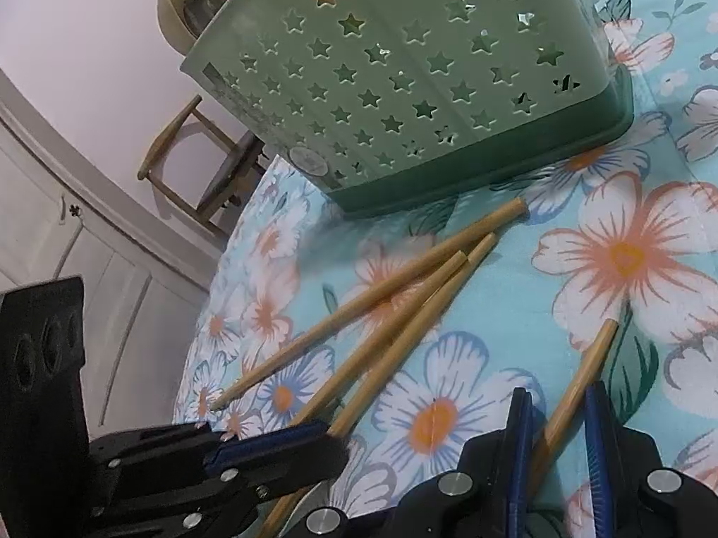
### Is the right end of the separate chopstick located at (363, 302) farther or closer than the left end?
closer

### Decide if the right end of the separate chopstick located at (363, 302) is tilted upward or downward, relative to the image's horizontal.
up

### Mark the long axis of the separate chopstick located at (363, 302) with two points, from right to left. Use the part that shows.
(525, 204) and (211, 410)

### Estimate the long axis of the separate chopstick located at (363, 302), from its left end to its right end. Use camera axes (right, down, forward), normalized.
(0.72, -0.48, -0.51)

